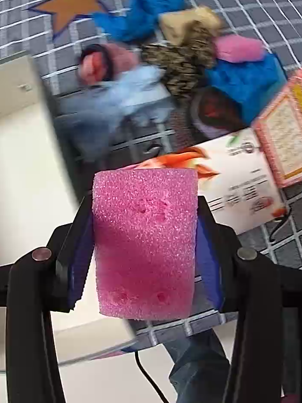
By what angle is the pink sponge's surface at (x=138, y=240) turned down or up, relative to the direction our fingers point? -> Up by 26°.
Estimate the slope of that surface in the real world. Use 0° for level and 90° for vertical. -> 8°.
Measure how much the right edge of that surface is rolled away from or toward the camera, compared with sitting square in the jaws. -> Toward by 4°.
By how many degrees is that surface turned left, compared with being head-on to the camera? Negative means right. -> 4
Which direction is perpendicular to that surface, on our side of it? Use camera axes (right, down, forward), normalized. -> (-0.02, 0.05, -1.00)
